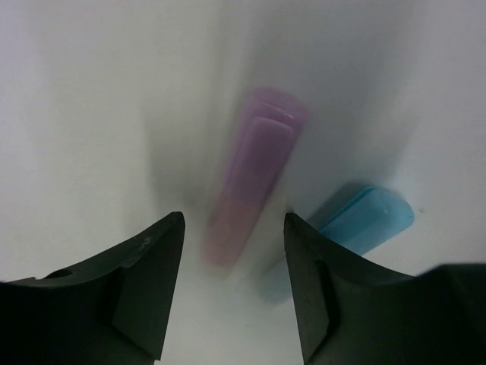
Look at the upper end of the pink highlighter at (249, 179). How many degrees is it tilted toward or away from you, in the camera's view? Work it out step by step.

Ends: upper (282, 92); lower (217, 265)
Axis, lower to upper (right, down, forward): x=0.26, y=-0.72, z=-0.65
Result: 44 degrees toward me

